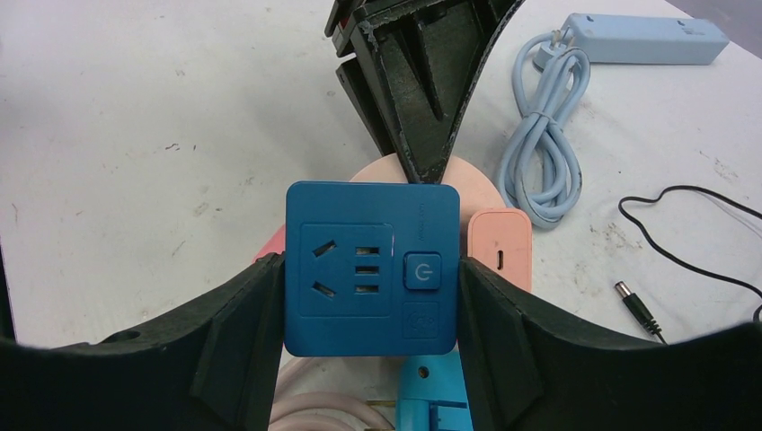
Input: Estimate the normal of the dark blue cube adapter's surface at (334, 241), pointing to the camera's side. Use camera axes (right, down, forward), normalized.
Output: (0.10, -0.07, -0.99)
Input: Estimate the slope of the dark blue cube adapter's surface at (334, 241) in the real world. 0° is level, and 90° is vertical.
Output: 29 deg.
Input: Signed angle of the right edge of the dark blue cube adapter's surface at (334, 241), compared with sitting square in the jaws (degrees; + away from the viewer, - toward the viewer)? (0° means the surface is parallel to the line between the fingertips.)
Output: 5
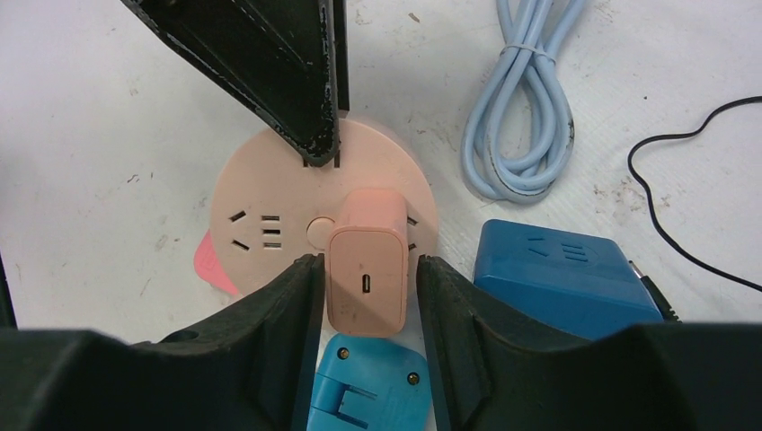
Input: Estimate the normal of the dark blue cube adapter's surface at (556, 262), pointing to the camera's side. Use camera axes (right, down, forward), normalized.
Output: (0.01, -0.93, -0.38)
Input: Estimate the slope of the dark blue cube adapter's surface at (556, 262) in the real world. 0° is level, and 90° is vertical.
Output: 47 deg.
